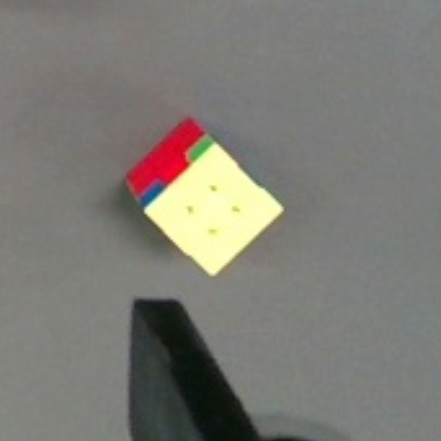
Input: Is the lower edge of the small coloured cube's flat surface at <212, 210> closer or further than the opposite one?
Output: further
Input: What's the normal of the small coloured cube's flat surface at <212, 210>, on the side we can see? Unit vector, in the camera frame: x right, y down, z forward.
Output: [0.25, 0.37, -0.89]
